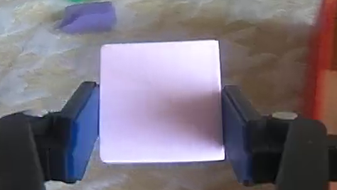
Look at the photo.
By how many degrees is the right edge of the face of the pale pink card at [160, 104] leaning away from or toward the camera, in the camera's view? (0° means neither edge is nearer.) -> toward by 2°
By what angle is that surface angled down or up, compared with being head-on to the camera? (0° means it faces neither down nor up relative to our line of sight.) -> up by 12°
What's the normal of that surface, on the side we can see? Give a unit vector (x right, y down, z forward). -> [-0.01, -0.22, -0.98]
